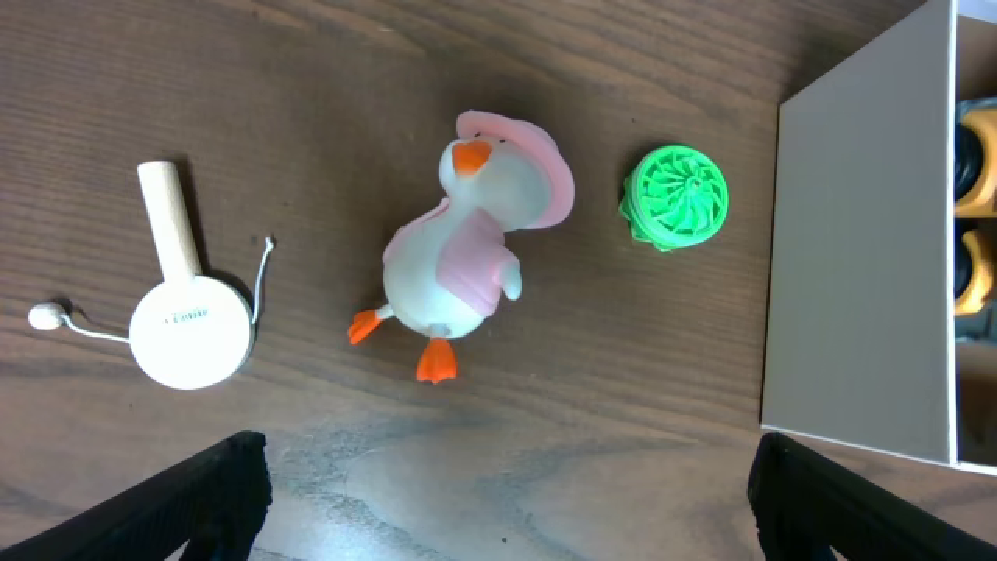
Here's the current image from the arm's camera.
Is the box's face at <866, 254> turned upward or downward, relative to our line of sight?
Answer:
upward
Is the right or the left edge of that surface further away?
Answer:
the left edge
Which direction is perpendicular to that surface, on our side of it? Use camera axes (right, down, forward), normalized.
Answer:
[-0.99, -0.15, -0.07]
